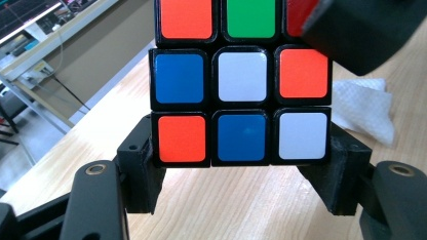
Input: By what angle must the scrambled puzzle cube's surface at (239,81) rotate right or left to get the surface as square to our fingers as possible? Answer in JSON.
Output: {"turn": "none", "degrees": 0}
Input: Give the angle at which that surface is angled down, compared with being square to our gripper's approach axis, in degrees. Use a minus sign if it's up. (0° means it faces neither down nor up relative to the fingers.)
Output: -8
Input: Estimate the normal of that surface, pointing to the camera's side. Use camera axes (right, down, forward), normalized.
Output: (0.02, 0.15, -0.99)
